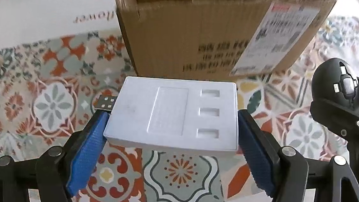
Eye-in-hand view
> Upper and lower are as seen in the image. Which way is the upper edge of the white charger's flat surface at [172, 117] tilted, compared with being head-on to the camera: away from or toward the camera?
away
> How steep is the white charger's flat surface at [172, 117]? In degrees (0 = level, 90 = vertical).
9 deg
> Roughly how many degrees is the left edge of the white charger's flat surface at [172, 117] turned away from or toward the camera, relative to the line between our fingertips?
away by 4 deg
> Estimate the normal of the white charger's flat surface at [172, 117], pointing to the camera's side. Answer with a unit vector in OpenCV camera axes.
[-0.03, -0.52, -0.85]
